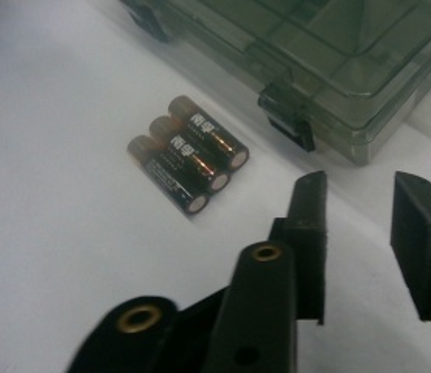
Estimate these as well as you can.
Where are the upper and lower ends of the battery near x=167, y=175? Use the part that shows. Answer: x=132, y=139 and x=200, y=209
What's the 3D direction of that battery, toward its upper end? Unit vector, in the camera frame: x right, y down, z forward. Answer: [-0.60, -0.62, 0.50]
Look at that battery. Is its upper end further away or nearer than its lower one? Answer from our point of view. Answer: further away
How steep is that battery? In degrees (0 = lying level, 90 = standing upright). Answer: 1°
